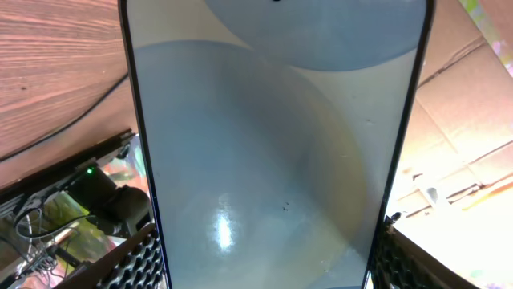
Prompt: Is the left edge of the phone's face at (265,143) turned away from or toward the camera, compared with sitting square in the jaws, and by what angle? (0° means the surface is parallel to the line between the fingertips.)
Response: 1° away from the camera

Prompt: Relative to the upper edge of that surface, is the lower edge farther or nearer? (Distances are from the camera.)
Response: farther

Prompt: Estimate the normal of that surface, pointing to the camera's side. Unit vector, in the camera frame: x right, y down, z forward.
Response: (-0.03, 0.36, -0.93)

